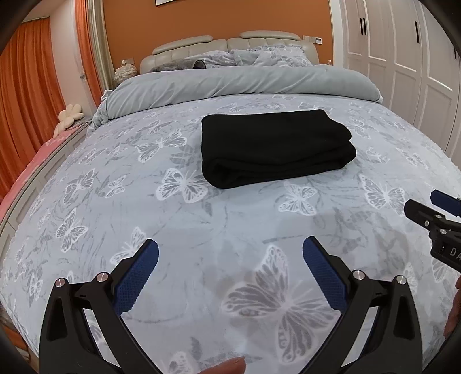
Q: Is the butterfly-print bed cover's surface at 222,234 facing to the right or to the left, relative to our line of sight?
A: Left
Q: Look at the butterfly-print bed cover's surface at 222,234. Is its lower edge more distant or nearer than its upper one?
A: Nearer
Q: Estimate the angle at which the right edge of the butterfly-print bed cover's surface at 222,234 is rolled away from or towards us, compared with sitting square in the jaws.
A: Towards by 8°
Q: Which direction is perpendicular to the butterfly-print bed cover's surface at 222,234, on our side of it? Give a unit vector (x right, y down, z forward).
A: x=-0.11, y=-0.74, z=-0.67
